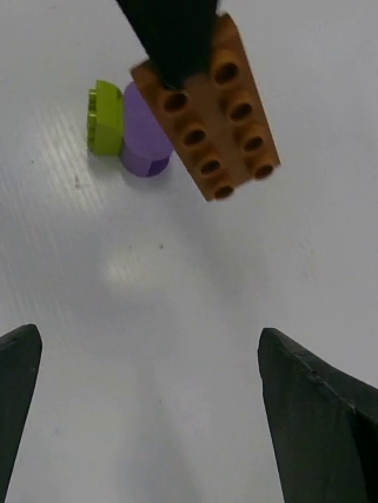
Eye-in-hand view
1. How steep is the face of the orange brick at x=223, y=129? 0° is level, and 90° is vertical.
66 degrees
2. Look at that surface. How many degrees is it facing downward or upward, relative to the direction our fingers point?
Downward by 7 degrees
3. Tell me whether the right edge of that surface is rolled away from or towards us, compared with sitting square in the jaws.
Away from us
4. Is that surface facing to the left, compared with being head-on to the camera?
No
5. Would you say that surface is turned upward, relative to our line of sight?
No
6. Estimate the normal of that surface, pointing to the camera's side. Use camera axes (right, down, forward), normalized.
(0.21, 0.79, -0.57)
